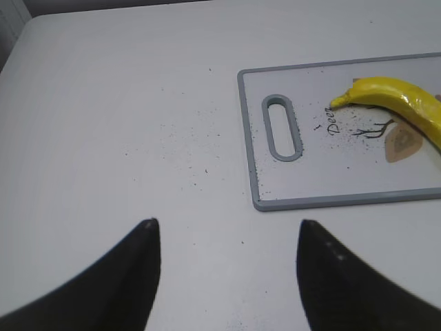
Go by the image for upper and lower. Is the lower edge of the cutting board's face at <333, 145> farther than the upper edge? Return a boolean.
False
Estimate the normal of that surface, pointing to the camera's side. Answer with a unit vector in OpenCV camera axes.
x=-0.07, y=-0.56, z=-0.82
